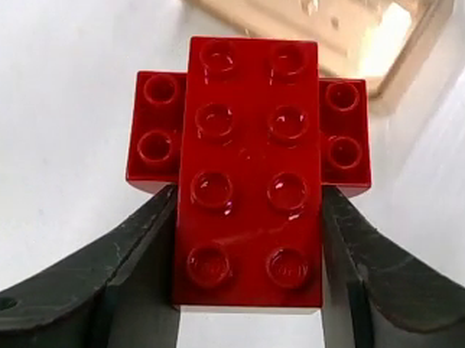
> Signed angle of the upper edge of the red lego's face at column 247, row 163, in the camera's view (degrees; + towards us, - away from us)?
-20
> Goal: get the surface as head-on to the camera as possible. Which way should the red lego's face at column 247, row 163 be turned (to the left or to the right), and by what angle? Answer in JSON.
{"turn": "right", "degrees": 2}
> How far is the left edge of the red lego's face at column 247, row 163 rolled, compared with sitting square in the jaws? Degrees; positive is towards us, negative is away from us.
1
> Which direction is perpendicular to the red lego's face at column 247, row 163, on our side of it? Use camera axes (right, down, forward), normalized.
(-0.06, -0.33, -0.94)
